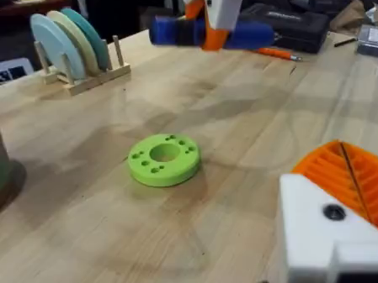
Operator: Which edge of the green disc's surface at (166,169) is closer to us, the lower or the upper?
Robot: lower
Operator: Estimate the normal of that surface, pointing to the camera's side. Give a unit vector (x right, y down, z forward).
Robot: [-0.06, -0.79, -0.61]
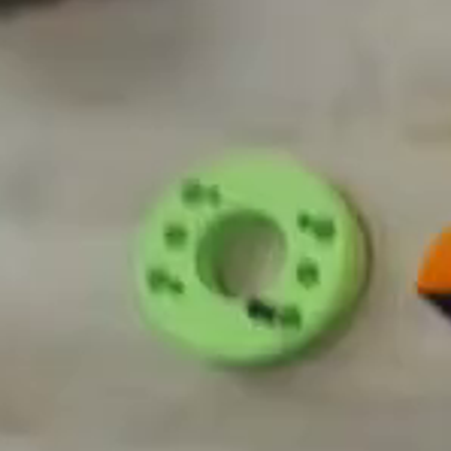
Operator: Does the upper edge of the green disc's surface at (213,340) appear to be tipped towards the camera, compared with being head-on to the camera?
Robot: no
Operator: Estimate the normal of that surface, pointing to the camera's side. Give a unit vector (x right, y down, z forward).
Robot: [-0.44, -0.34, -0.83]
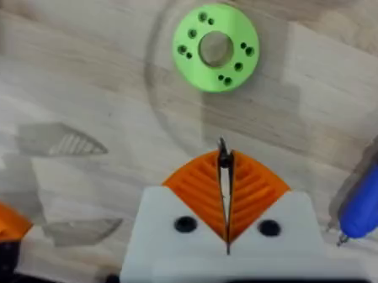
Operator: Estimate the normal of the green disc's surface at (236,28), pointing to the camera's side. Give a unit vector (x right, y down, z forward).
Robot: [-0.06, 0.38, -0.92]
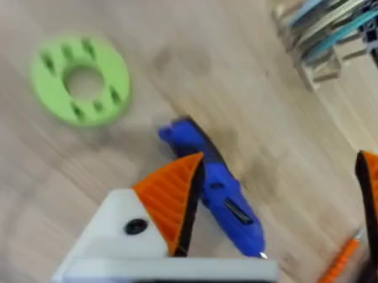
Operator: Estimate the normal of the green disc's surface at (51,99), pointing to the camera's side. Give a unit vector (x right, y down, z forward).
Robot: [0.23, 0.08, -0.97]
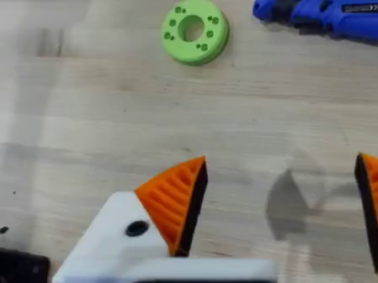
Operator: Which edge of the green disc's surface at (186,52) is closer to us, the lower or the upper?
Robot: lower
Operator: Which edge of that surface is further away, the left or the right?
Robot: left
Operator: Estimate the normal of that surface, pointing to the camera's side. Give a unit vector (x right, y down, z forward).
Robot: [-0.45, -0.14, -0.88]
